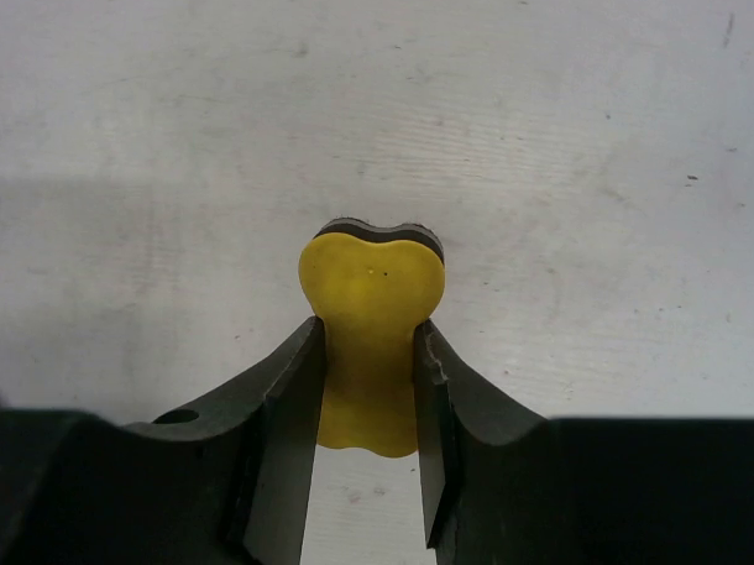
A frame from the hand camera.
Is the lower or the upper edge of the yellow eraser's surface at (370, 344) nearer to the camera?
the upper edge

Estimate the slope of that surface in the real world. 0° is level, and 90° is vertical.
13 deg

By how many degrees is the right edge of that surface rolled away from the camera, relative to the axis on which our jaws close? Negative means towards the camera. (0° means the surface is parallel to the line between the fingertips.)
-3

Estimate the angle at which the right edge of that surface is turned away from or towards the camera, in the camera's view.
6 deg towards the camera

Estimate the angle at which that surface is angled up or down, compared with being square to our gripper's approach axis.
30 deg up

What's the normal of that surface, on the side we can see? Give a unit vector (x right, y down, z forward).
(-0.09, 0.37, -0.93)

